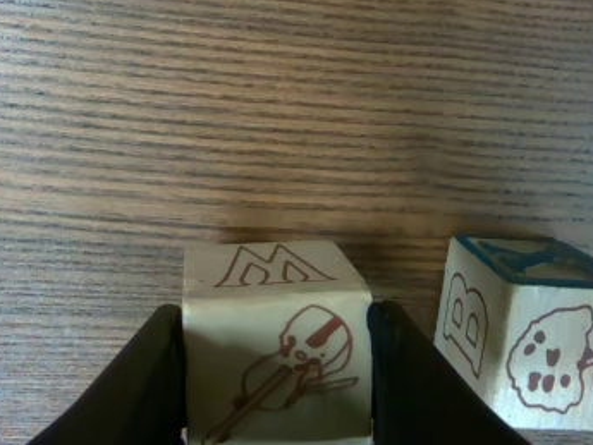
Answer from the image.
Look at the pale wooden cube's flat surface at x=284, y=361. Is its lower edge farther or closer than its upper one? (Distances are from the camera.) farther
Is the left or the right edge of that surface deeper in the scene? right
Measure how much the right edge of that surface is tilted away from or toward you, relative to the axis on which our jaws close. 7° away
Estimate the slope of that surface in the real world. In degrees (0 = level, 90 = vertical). 9°
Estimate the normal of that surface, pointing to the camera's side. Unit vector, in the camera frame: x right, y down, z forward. [0.15, 0.16, -0.97]
